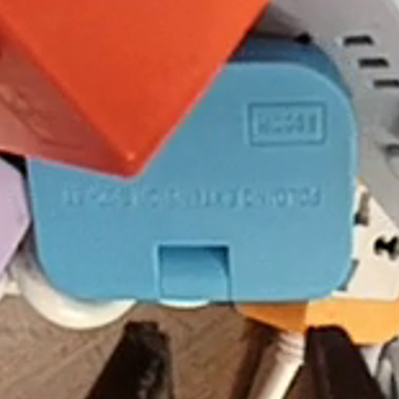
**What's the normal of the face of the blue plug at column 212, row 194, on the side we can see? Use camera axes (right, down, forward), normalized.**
x=-0.07, y=0.44, z=-0.90

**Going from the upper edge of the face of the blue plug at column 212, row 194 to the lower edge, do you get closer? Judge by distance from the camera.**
Nope.

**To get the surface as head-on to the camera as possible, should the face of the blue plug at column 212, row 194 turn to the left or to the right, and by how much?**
Turn it 3 degrees right.

